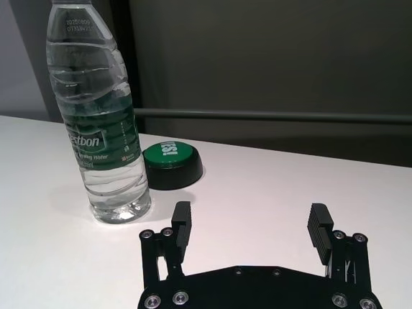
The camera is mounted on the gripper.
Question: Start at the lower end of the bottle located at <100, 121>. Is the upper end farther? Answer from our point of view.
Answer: No.

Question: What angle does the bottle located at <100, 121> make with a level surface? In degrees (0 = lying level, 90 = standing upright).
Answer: 88 degrees.

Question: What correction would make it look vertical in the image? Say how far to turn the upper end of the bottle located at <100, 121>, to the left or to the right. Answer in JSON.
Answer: {"turn": "right", "degrees": 15}

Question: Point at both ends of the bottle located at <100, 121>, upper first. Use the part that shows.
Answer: <67, 0> and <127, 221>

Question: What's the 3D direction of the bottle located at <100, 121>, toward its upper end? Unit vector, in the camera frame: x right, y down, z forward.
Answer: (-0.07, -0.90, -0.42)

